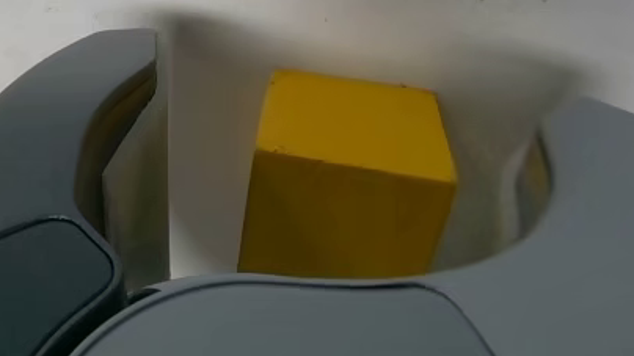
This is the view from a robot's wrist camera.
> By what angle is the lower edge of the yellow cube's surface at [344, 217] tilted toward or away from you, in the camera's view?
away by 32 degrees
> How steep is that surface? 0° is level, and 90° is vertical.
8 degrees
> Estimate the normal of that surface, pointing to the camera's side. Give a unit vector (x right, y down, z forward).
(0.04, 0.47, -0.88)
